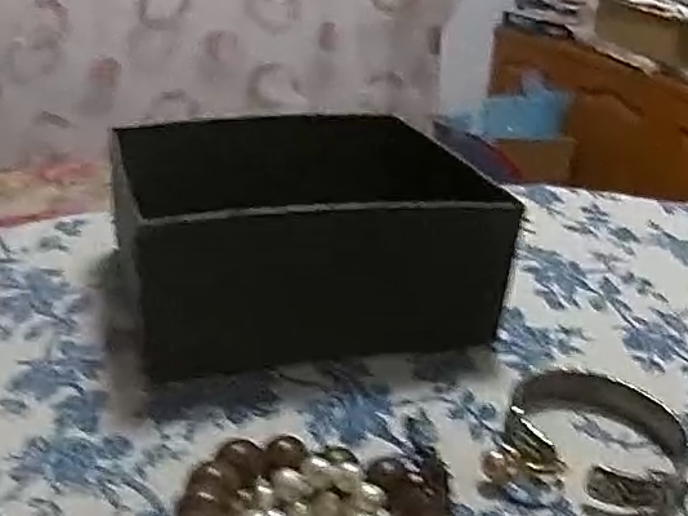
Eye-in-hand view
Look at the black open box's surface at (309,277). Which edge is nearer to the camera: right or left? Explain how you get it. Normal (right, down, forward): [0.31, 0.41, -0.86]
Result: left
